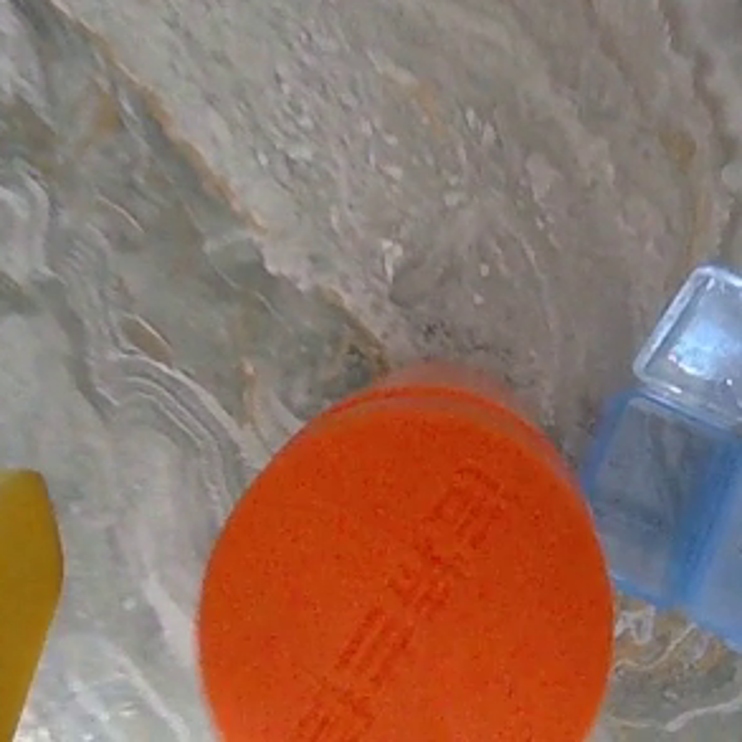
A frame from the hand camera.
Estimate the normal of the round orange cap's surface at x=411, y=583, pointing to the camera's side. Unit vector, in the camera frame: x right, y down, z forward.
x=-0.10, y=0.02, z=-1.00

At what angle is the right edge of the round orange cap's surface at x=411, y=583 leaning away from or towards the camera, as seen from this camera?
3° towards.

